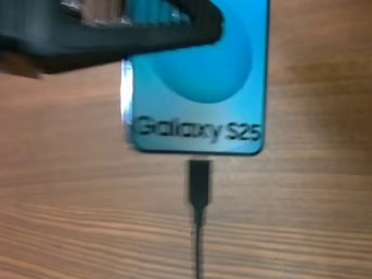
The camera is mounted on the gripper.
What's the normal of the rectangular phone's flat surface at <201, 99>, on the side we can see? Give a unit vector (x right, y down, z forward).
x=0.21, y=-0.06, z=-0.97
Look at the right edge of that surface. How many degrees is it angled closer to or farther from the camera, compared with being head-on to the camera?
farther by 15°
